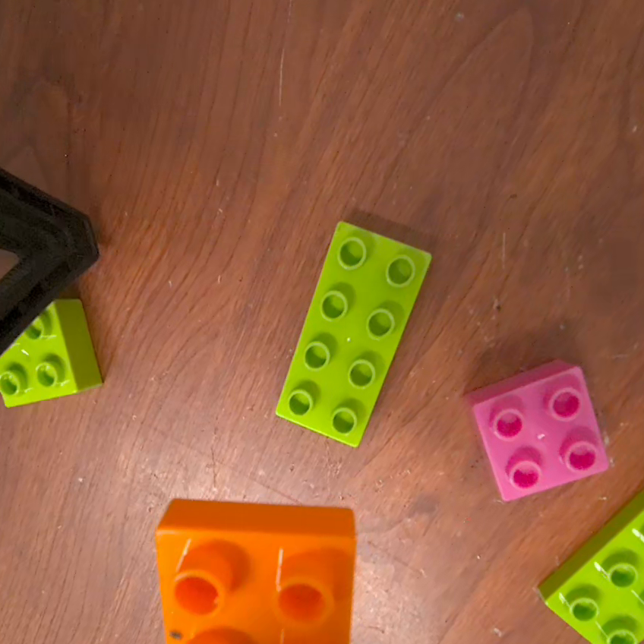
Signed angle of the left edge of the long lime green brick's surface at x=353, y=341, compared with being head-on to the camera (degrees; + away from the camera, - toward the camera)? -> 6
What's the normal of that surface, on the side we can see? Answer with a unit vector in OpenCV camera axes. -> x=-0.17, y=-0.01, z=-0.99
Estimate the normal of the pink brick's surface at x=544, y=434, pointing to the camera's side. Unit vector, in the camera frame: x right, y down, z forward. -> x=-0.17, y=-0.03, z=-0.98
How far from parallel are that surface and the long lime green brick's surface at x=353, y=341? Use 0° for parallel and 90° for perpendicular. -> 1°
